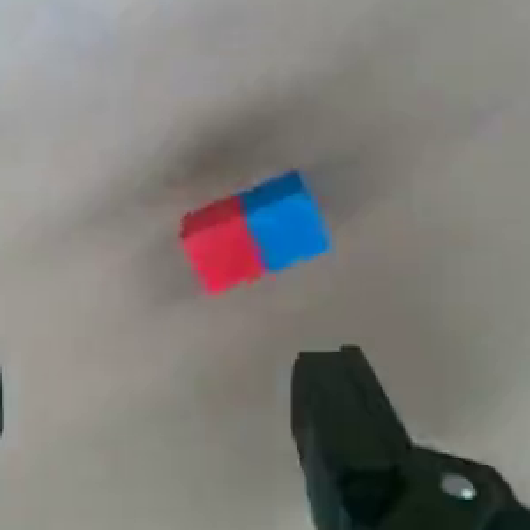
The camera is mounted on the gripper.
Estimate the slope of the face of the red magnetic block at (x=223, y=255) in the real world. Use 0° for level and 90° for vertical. 2 degrees.
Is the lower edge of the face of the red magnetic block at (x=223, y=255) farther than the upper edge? Yes.
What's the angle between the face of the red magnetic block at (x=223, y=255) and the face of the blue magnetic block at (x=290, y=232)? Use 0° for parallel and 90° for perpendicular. 0 degrees.
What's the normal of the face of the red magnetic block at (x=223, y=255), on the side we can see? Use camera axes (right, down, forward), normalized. (0.11, 0.39, -0.91)
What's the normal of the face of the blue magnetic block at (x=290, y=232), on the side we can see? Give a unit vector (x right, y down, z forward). (0.10, 0.39, -0.91)
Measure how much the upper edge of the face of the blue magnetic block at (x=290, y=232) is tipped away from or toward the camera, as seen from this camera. 21 degrees toward the camera.
